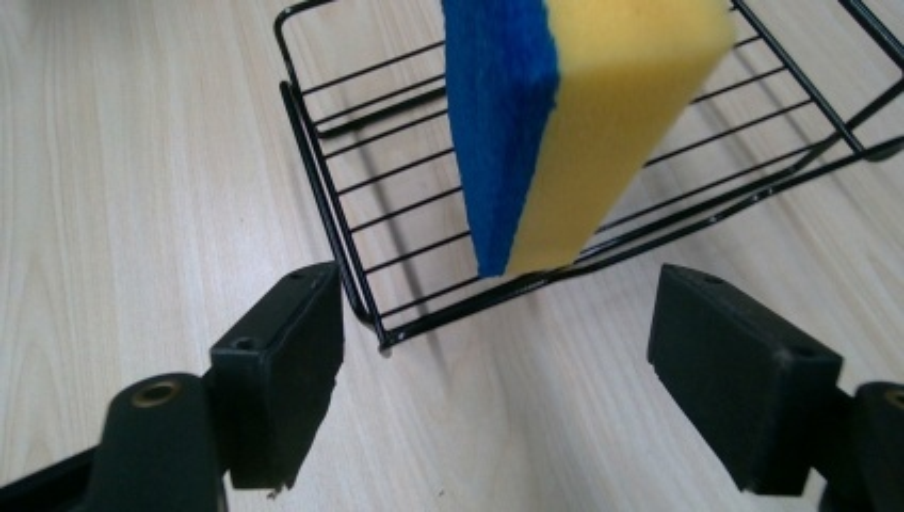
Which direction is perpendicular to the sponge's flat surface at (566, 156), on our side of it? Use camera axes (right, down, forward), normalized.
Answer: [0.14, 0.93, -0.34]
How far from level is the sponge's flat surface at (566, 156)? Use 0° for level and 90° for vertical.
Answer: 90°
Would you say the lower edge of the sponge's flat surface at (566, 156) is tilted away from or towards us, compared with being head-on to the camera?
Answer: away from us
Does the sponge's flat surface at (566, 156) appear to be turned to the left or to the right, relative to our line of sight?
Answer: to the right
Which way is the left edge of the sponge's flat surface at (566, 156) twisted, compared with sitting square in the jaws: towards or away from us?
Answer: towards us
